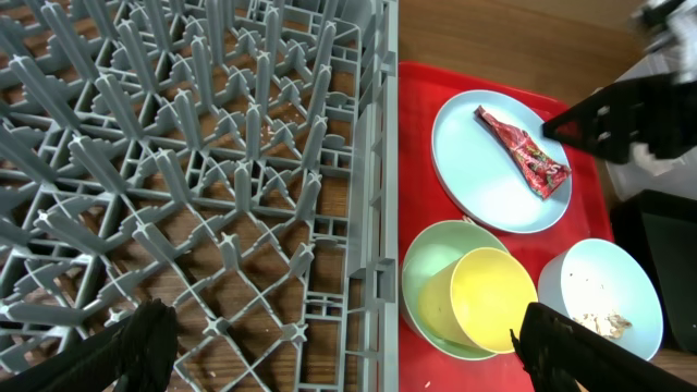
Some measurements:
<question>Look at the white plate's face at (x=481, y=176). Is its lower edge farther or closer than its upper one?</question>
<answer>closer</answer>
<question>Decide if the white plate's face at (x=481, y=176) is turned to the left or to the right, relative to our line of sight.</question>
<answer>right</answer>
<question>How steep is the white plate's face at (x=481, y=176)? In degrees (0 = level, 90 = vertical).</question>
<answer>1°</answer>
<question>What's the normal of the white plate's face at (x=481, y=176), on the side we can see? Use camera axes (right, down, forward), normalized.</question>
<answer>(0.26, -0.37, -0.89)</answer>
